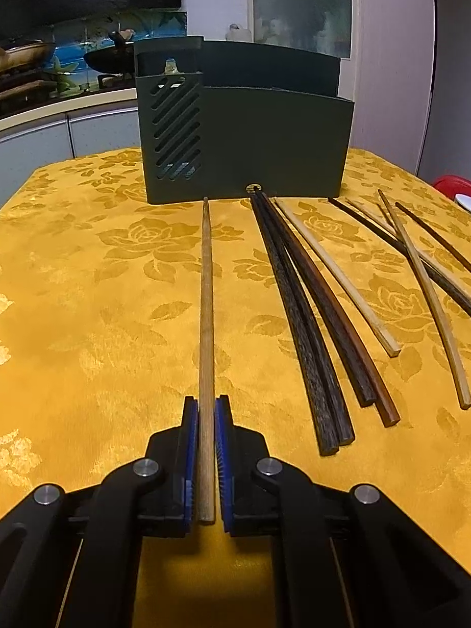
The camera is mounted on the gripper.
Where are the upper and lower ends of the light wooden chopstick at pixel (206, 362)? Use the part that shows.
(206, 199) and (206, 525)
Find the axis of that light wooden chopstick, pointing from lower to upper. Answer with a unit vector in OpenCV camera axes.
x=-0.07, y=-0.66, z=0.75
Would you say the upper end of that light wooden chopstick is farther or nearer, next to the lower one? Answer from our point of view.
Farther.
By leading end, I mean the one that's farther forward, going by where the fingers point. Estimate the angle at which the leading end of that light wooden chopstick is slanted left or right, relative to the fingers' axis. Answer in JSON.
{"direction": "right", "degrees": 1}
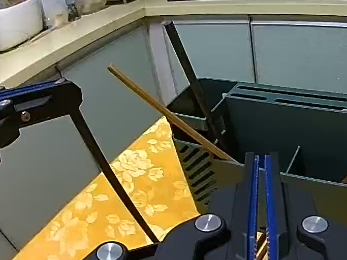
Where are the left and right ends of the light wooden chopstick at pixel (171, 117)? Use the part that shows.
(108, 65) and (236, 166)
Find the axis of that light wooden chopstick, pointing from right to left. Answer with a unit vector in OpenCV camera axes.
x=-0.76, y=-0.57, z=-0.30
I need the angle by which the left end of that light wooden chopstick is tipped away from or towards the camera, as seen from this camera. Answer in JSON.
{"direction": "towards", "degrees": 17}
